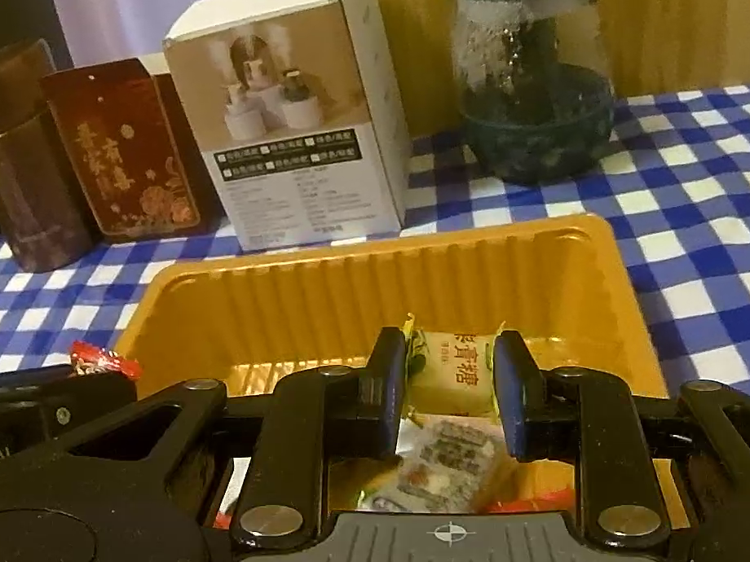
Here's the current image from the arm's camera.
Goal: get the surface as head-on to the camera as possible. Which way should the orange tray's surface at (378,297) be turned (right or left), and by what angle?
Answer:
turn it 11° right
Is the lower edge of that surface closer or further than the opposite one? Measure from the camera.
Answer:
further
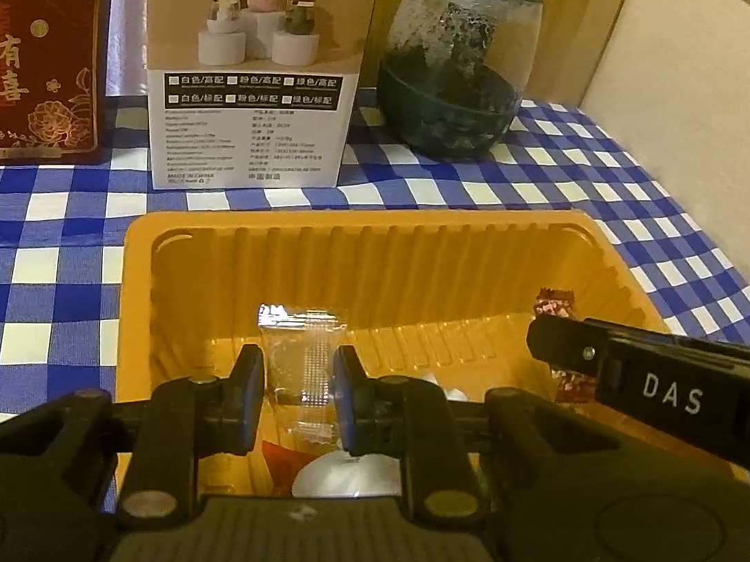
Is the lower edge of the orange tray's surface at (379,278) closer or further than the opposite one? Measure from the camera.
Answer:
further
